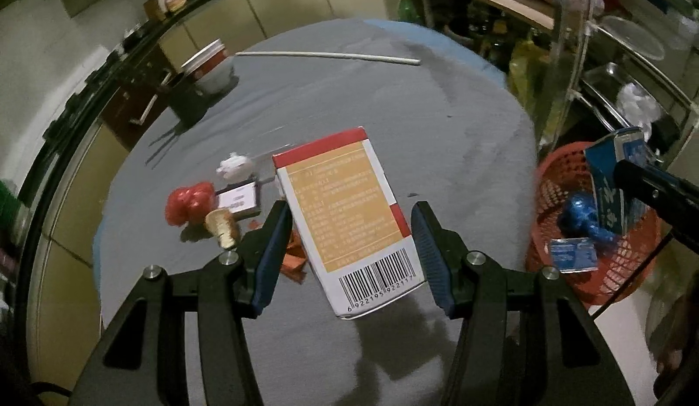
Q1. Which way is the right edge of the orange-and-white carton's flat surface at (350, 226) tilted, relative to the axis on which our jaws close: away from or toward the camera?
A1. away from the camera

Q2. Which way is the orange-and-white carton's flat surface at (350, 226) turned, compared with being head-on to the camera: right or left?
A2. right

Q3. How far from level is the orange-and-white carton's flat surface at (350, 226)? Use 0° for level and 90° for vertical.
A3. 35 deg

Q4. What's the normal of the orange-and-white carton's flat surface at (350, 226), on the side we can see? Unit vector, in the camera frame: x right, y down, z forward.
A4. [0.18, -0.11, -0.98]

